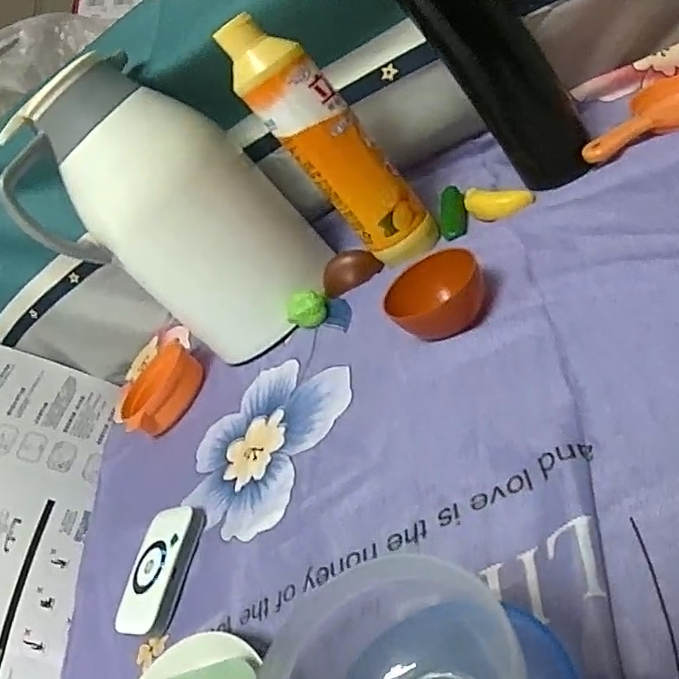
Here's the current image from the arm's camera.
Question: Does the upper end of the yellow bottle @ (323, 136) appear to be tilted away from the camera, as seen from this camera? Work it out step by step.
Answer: Ends: upper (226, 23); lower (418, 256)
Axis, lower to upper (right, down, forward): [-0.62, -0.67, -0.41]
Result: no

